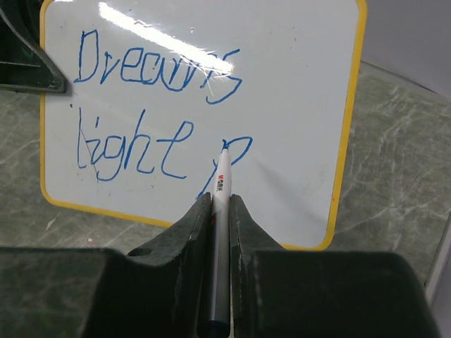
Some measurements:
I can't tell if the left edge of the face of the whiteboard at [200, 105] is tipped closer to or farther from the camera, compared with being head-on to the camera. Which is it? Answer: farther from the camera
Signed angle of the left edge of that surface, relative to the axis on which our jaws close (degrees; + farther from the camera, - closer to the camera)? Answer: 12
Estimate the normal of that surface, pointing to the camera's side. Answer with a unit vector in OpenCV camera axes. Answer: (-0.24, 0.12, -0.96)
